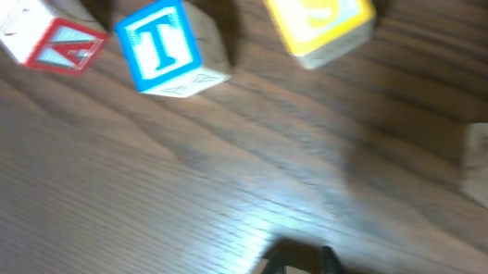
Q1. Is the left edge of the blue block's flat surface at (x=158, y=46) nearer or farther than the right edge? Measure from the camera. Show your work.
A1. Normal (right, down, forward): [-0.36, 0.05, -0.93]
Result: farther

